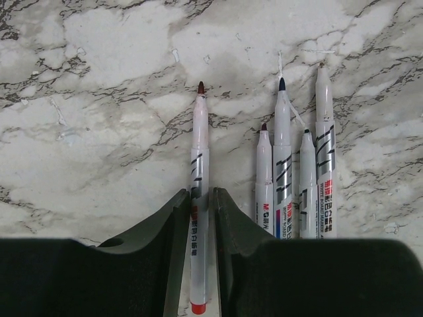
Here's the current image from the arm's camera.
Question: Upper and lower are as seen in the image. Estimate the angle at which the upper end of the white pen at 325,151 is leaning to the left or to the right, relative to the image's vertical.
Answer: to the left by 2°

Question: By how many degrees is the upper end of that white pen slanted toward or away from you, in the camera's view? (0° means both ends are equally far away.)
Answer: toward me by 5°

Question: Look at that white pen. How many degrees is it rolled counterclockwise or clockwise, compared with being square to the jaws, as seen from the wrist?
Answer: counterclockwise by 5°

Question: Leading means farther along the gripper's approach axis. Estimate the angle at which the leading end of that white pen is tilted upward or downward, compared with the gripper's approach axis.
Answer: upward by 45°

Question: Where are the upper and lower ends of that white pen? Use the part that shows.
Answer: 323,62 and 327,238

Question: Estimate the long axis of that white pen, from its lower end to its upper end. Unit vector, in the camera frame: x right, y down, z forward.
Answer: (-0.07, -0.99, -0.08)

